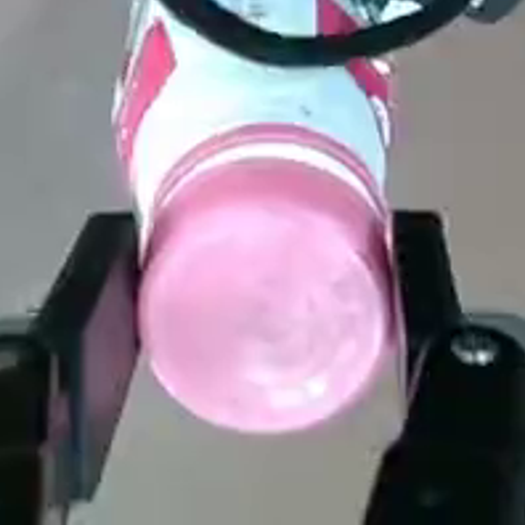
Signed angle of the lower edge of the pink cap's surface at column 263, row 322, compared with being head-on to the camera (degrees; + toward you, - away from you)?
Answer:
-22
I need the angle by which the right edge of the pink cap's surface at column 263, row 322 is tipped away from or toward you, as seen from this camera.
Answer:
Toward by 2 deg.
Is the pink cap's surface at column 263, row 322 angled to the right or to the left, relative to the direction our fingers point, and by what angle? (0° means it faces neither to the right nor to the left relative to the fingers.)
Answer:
Right by 1 deg.
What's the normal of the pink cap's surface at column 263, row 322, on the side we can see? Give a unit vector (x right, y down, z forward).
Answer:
x=-0.04, y=0.33, z=-0.94
